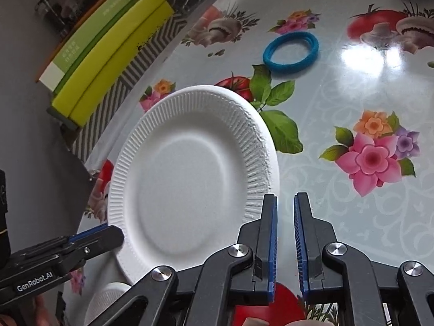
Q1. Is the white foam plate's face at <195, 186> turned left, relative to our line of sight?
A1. Yes

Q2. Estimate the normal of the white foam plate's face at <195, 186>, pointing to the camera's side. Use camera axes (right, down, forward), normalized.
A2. x=-0.52, y=-0.18, z=-0.84

